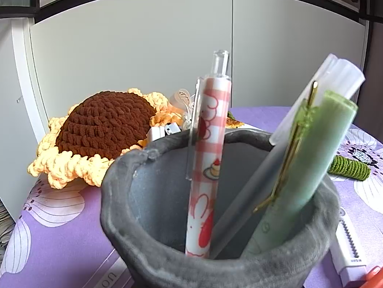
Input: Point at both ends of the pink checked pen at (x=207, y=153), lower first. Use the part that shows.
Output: (x=197, y=257) and (x=219, y=50)
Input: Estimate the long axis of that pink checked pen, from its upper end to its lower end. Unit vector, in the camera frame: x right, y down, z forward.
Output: (-0.09, 1.00, 0.02)
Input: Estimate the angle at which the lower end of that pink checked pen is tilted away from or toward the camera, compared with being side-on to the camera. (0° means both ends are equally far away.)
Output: Away by 4 degrees.
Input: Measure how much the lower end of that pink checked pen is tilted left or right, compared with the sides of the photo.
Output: Left by 6 degrees.
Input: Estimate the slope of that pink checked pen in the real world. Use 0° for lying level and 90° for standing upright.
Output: 64 degrees.
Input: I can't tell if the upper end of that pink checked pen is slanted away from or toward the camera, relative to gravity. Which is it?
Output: Away.
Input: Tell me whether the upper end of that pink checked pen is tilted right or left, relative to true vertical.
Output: Right.
